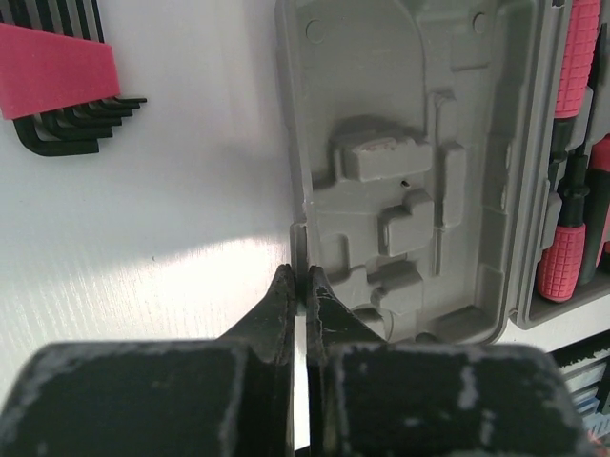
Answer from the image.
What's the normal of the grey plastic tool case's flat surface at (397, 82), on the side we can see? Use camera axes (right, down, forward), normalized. (0.37, 0.33, -0.87)
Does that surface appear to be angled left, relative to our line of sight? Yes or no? no
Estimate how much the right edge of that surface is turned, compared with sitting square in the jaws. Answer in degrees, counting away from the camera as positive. 22
